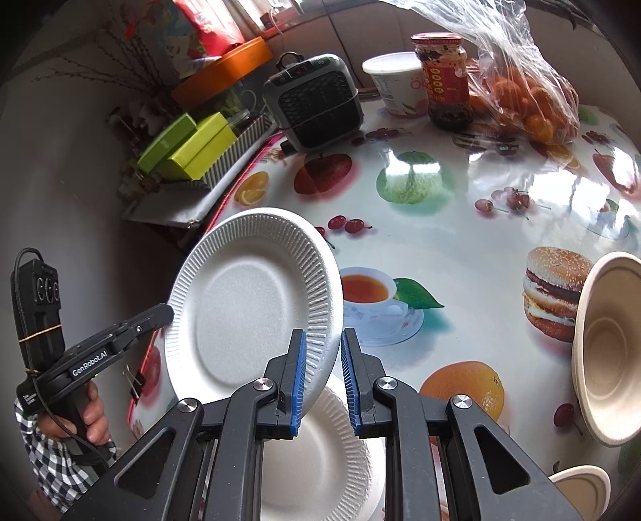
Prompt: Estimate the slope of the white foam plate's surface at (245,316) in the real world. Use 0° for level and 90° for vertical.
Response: 9 deg

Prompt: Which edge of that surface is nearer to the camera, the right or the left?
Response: the right edge

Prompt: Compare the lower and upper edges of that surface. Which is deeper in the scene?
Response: the upper edge

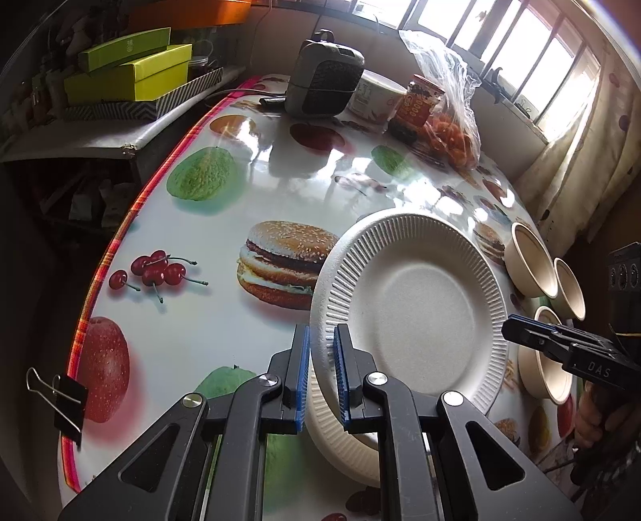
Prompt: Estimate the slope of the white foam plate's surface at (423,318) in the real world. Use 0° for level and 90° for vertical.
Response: 9 deg

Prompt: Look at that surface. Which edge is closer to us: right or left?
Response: the left edge

